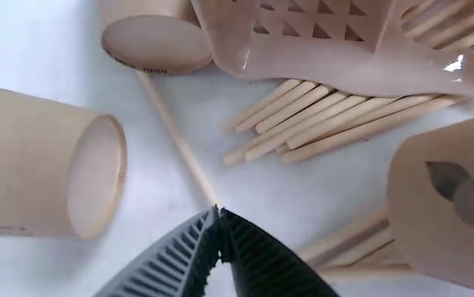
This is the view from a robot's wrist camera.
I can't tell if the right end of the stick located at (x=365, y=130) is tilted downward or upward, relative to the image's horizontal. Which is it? upward
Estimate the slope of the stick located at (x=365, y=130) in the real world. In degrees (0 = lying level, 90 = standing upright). 2 degrees
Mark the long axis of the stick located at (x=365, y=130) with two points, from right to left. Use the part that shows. (x=464, y=93) and (x=283, y=160)
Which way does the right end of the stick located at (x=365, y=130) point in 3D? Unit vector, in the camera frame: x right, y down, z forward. [0.94, -0.35, 0.01]
